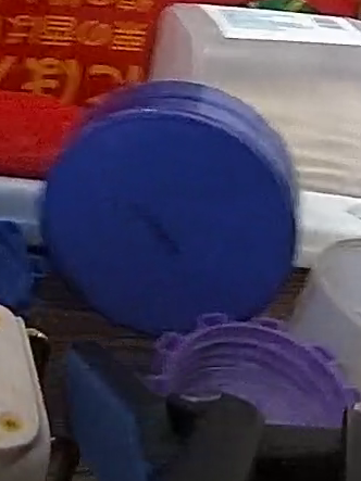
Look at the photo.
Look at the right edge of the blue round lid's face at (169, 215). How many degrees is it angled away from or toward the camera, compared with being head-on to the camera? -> 3 degrees away
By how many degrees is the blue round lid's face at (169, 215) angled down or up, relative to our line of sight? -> 31 degrees down
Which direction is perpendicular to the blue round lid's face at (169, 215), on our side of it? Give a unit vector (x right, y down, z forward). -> (0.05, 0.54, -0.84)
